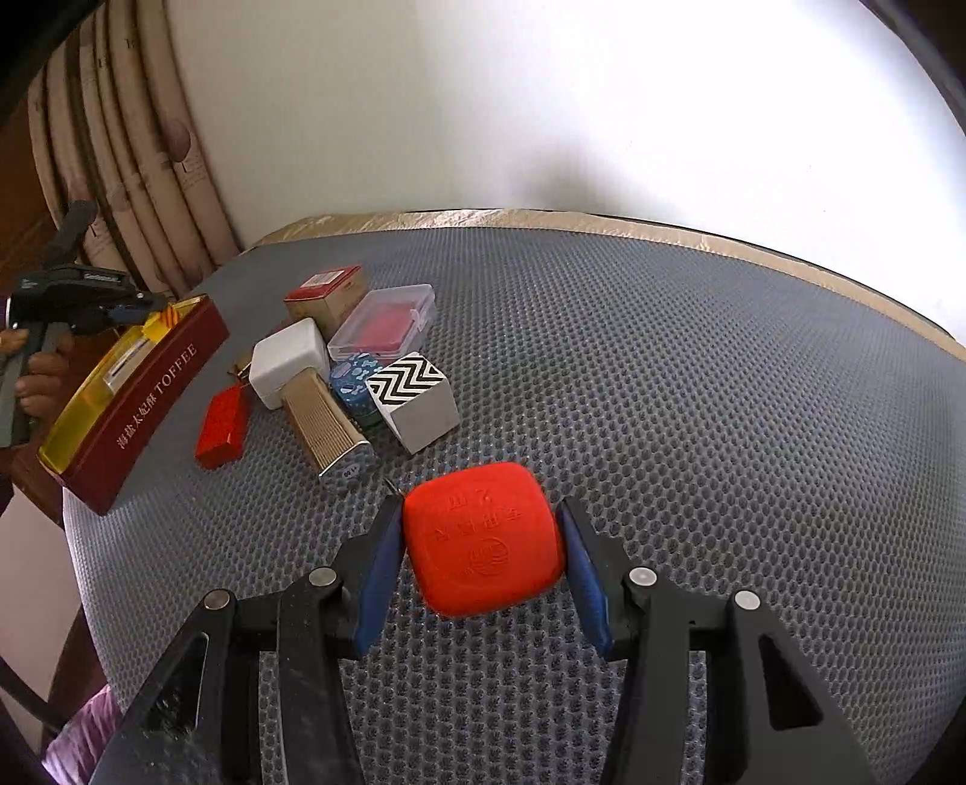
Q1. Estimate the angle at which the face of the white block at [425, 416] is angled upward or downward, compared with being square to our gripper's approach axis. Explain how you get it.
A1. Normal (right, down, forward): (0.57, 0.42, -0.70)
Fingers: (-0.02, -0.21, 0.98)
Result: downward by 18 degrees

